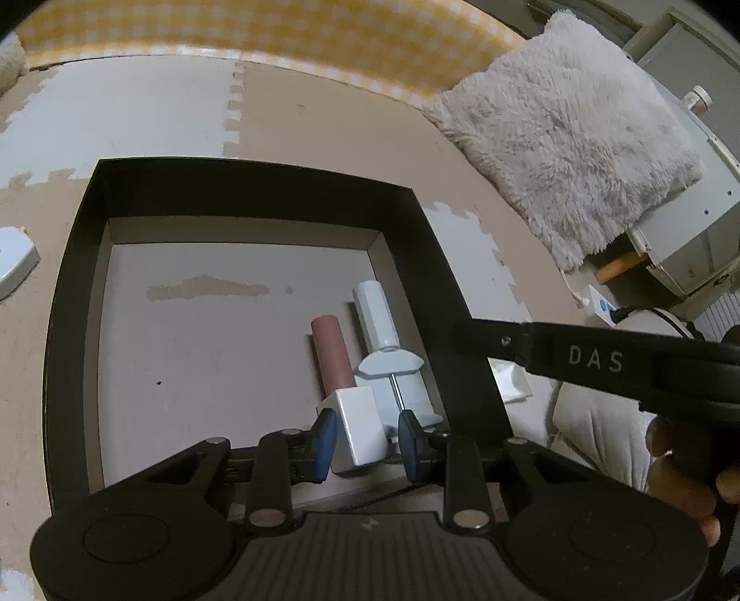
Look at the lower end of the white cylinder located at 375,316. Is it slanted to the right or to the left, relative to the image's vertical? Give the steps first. Ends: lower 385,352; upper 365,281
Result: Right
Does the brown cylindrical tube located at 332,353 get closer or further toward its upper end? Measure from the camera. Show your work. Ends: upper 323,315; lower 341,392
Axis, lower to upper (right, down, forward): x=-0.26, y=-0.86, z=0.44
Result: Further
